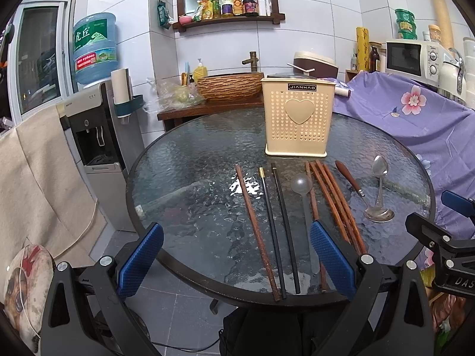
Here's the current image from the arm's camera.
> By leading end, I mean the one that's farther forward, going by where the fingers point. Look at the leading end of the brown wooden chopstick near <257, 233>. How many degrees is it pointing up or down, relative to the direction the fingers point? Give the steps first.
Ends: upper <236, 164>; lower <278, 301>
Axis, lower to upper (right, down, forward): (-0.15, -0.53, 0.83)
Fingers: (-0.01, -0.31, 0.95)
Result: 15 degrees up
